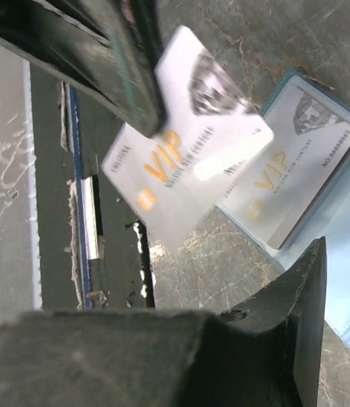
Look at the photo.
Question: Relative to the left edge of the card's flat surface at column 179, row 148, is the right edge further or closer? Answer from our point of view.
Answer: closer

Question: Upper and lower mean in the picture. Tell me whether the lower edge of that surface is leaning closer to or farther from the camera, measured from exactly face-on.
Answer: farther

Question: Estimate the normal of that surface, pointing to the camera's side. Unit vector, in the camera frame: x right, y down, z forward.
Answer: (-0.74, 0.24, -0.63)

